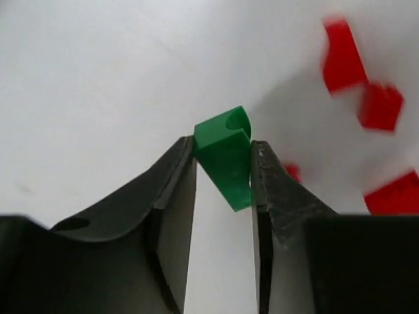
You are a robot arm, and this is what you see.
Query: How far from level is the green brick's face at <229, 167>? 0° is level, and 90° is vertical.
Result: 16°
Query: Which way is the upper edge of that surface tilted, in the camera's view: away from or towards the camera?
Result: towards the camera
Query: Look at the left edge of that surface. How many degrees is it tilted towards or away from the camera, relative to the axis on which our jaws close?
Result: towards the camera by 8°
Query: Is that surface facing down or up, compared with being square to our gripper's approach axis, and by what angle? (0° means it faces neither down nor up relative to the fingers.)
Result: up by 17°
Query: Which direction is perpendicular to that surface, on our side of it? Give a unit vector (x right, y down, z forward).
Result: (0.07, 0.65, -0.76)
